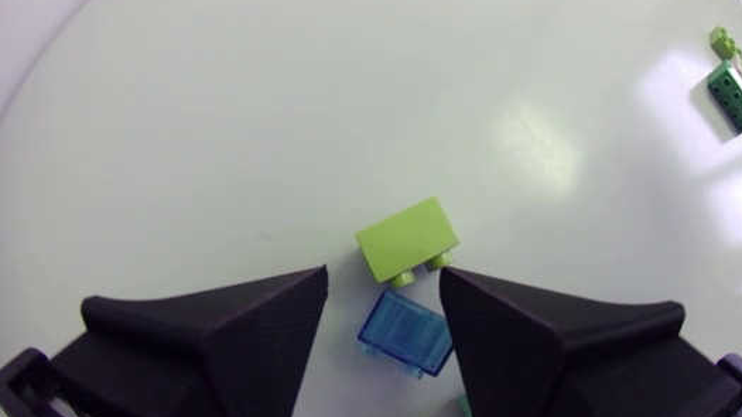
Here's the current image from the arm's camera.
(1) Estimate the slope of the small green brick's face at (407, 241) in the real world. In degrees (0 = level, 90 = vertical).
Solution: 2°
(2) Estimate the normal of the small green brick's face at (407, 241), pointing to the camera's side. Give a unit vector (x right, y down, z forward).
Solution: (-0.10, -0.17, -0.98)
